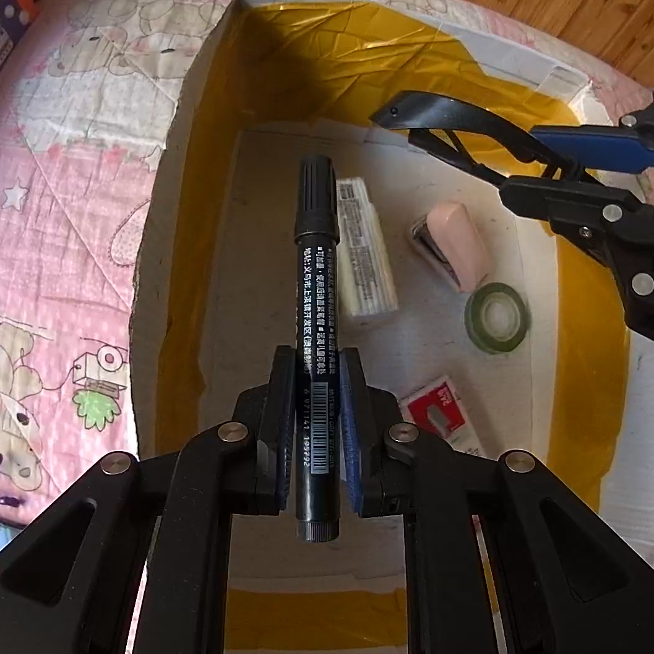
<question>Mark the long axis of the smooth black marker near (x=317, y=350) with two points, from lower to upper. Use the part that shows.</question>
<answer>(x=317, y=542) and (x=317, y=155)</answer>
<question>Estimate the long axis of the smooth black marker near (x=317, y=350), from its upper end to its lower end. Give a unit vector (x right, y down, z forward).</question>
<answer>x=0.01, y=0.98, z=-0.20</answer>
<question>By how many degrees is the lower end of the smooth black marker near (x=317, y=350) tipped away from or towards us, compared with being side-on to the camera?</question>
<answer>10° towards</answer>
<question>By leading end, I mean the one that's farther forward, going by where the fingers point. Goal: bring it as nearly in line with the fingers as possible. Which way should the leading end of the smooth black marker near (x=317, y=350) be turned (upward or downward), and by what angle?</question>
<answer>Turn it 53° down</answer>
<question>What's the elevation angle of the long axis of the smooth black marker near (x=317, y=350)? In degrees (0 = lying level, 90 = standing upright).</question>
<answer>2°</answer>
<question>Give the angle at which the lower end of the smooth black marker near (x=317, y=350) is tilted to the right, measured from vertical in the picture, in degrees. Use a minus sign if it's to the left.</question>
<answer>0</answer>
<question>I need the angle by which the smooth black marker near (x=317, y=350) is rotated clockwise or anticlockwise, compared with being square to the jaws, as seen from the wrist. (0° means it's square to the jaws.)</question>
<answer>0°</answer>
